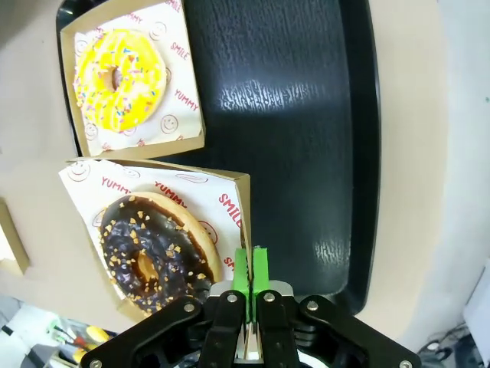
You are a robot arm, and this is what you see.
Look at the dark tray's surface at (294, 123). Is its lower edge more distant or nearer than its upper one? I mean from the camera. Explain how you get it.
Normal (right, down, forward): x=-0.17, y=0.36, z=-0.92
Result: more distant

